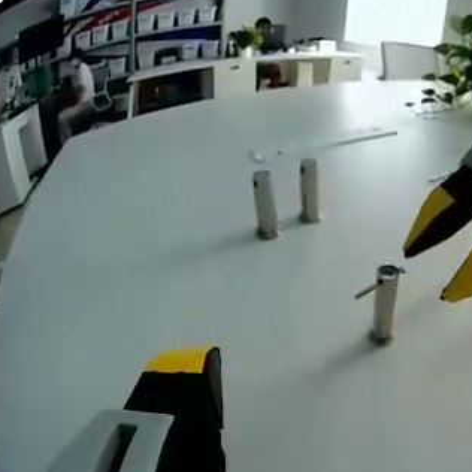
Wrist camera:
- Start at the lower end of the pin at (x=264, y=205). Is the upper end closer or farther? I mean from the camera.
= closer
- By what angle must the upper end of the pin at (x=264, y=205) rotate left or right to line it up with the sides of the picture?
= turn it right by 7°
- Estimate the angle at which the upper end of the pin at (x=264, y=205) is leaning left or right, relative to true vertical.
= left by 1°
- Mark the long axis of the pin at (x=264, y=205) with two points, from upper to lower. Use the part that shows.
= (x=261, y=170) and (x=269, y=239)
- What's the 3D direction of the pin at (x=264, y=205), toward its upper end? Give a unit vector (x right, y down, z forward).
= (-0.18, -0.82, -0.54)
